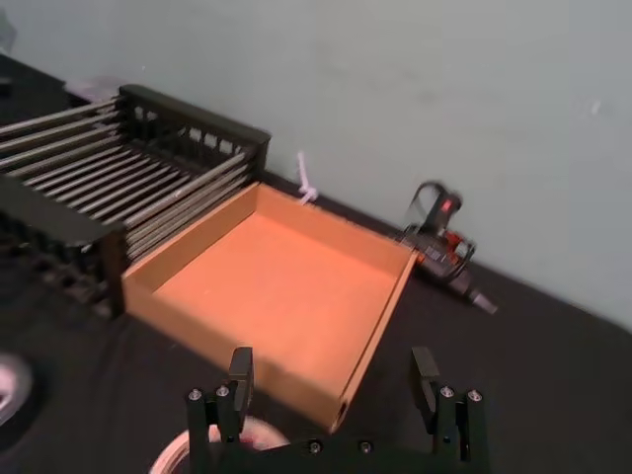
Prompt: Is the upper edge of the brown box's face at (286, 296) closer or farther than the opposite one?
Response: Farther.

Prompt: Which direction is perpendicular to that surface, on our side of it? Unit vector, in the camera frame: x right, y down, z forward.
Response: [0.19, -0.79, -0.58]

